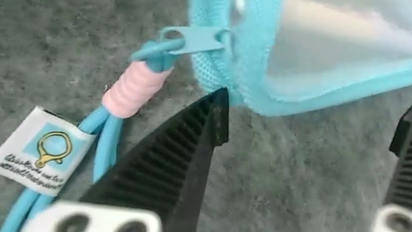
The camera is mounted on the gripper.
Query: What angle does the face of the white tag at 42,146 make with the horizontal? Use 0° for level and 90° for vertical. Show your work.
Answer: Normal (right, down, forward): [0.26, 0.13, -0.96]
Up: [0.21, 0.11, -0.97]
Result: 3 degrees
